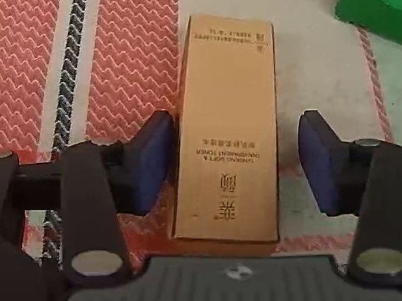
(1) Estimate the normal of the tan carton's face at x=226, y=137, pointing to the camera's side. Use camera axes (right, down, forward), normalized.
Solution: [0.06, -0.37, -0.93]
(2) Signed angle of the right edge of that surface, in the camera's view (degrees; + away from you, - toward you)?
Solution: 7
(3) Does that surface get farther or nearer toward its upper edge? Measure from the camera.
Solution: Farther
